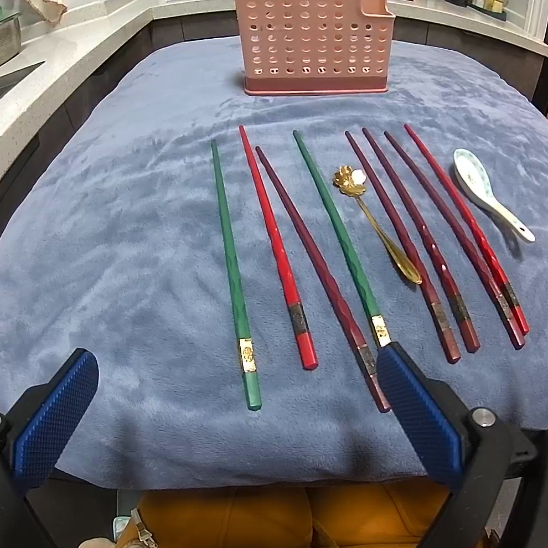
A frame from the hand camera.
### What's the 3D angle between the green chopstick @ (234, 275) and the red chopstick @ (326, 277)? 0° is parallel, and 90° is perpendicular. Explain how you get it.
Ends: lower (255, 410); upper (213, 140)
Axis, upper to lower (right, down, forward): [0.20, 0.81, -0.55]
Other ends: upper (256, 147); lower (387, 411)
Other axis, lower to upper: [-0.31, -0.78, 0.55]
Result: 7°

